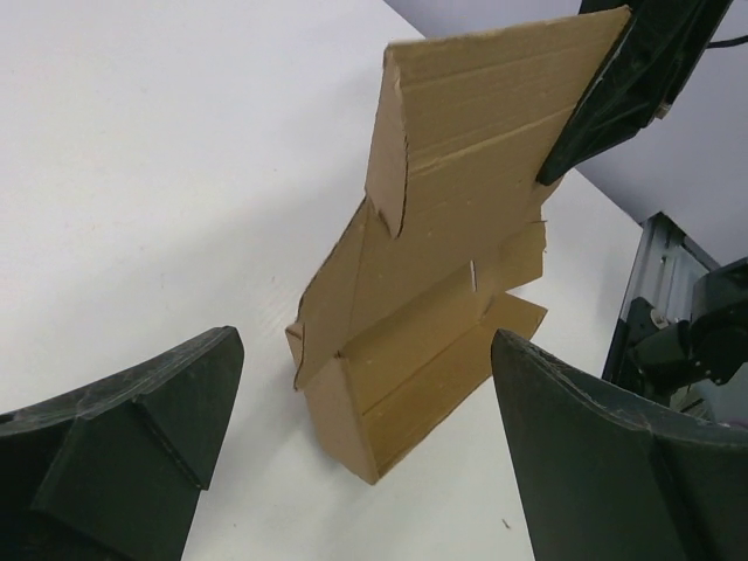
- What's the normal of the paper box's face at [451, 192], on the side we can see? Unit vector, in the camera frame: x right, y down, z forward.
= [0.70, 0.57, -0.42]
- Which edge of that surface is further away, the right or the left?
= Right
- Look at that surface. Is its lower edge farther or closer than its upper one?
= Farther
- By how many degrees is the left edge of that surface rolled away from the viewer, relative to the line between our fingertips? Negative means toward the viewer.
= -46
